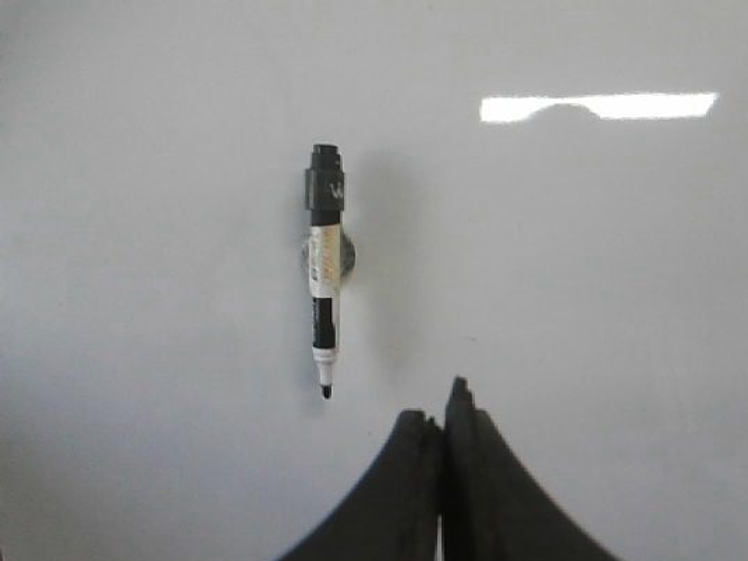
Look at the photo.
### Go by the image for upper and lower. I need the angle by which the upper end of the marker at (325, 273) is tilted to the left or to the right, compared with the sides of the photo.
0°

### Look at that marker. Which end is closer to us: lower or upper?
upper

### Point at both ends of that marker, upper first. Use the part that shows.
(324, 145) and (326, 398)

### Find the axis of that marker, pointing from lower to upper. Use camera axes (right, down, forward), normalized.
[0.01, -0.99, -0.16]

